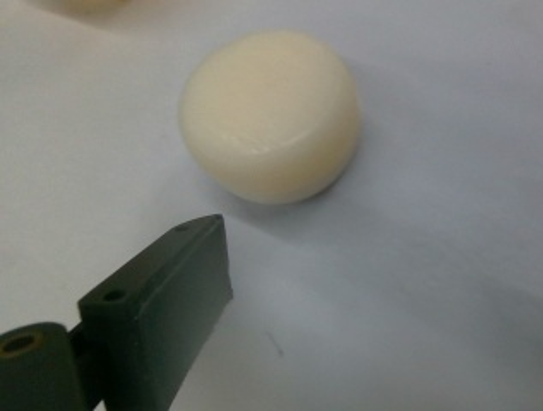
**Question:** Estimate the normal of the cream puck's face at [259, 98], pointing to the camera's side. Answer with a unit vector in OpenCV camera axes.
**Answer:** [-0.27, -0.39, -0.88]

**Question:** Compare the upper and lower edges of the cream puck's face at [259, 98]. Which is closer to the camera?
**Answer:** lower

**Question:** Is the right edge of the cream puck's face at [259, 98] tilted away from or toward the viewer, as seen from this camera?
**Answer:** toward

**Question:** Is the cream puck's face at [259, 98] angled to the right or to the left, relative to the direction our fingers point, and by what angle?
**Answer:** 5 deg left

